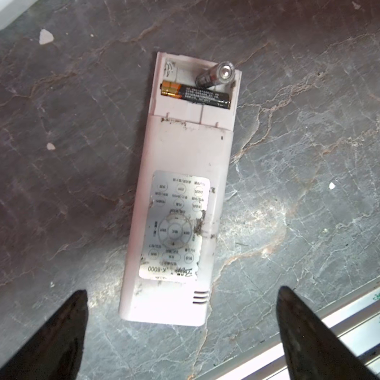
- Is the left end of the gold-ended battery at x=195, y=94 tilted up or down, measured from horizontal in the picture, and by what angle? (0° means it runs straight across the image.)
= up by 12°
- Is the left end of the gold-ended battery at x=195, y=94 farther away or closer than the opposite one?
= closer
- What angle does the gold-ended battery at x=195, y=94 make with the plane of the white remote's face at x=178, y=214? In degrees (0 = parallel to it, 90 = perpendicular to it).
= 2°
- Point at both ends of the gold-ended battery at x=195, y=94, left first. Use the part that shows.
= x=160, y=87 and x=230, y=102
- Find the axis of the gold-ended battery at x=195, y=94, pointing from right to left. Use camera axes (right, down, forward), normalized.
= [-0.97, -0.13, -0.21]
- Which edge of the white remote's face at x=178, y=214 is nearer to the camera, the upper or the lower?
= upper
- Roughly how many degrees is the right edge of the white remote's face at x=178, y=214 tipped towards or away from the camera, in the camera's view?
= away by 7°
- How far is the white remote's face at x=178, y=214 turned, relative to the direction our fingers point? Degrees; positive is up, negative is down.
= 26
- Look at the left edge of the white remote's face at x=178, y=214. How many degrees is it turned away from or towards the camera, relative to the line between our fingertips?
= towards by 7°
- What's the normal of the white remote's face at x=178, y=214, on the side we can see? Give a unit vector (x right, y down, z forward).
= [0.16, 0.11, -0.98]
